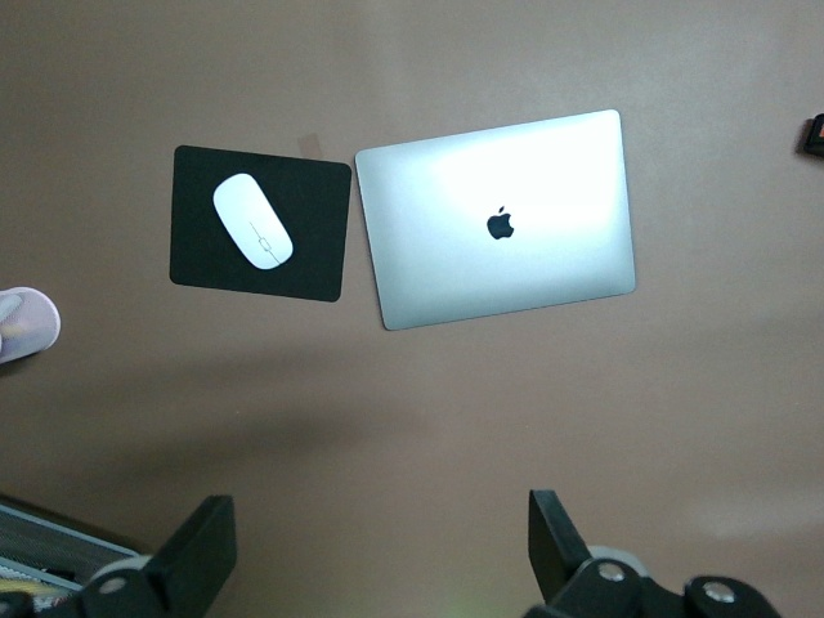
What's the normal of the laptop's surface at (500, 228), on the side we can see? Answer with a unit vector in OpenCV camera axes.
(-0.01, 0.14, -0.99)
